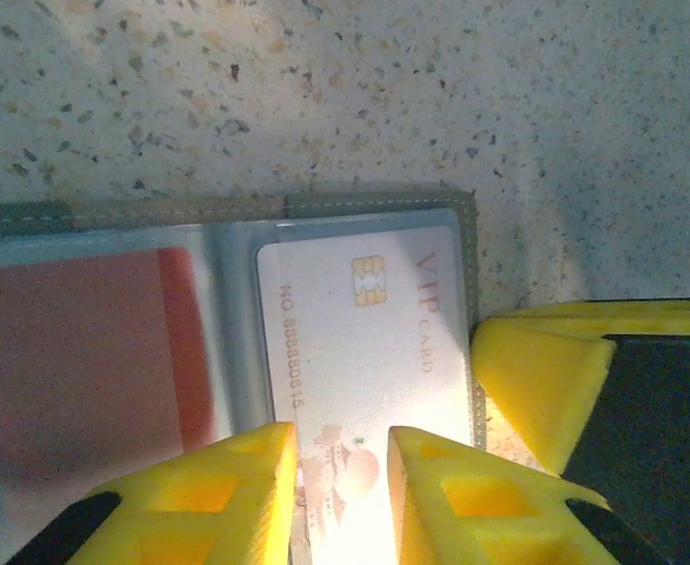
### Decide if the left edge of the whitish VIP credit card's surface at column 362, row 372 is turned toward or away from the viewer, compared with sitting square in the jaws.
Toward the viewer.

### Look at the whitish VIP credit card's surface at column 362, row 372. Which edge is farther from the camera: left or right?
The right edge.

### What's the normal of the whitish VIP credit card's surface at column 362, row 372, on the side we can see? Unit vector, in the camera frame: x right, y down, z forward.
x=0.50, y=0.04, z=-0.87

